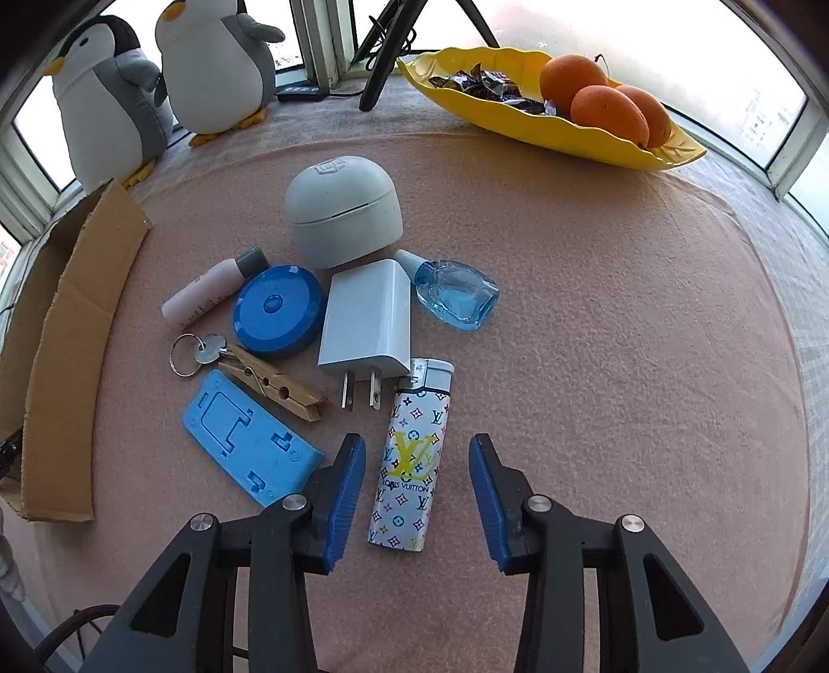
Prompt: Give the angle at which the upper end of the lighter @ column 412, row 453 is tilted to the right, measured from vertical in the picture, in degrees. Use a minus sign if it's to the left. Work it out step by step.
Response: Ends: upper column 429, row 358; lower column 394, row 548
Result: 10

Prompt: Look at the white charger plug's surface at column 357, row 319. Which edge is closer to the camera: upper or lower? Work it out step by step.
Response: Normal (right, down, forward): x=-0.30, y=-0.43, z=-0.85
Result: The lower edge.

